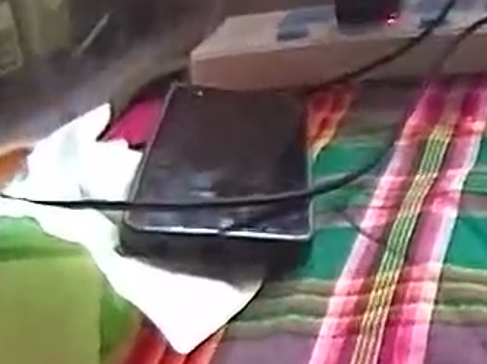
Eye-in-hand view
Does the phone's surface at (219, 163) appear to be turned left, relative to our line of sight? No.
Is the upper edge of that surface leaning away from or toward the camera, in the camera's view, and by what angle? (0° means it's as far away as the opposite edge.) 67 degrees away.
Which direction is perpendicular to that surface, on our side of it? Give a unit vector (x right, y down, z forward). (0.12, -0.91, -0.40)
